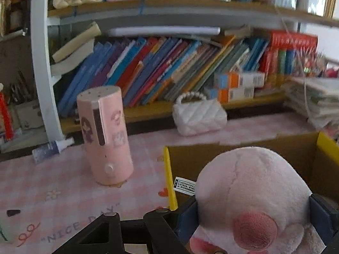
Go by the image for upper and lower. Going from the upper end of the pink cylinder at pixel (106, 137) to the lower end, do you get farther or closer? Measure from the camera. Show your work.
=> Ends: lower (117, 186); upper (99, 86)
Axis, upper to lower (right, down, forward): (0.05, 0.92, 0.40)
Result: farther
